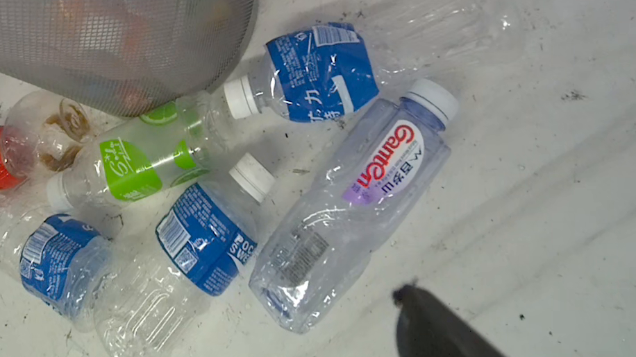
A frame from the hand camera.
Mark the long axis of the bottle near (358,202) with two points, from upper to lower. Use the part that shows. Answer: (441,87) and (274,318)
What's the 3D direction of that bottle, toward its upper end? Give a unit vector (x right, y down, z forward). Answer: x=0.61, y=-0.79, z=-0.01
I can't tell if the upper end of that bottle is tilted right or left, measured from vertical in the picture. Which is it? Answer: right
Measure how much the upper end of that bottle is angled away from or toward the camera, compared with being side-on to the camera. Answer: 0°
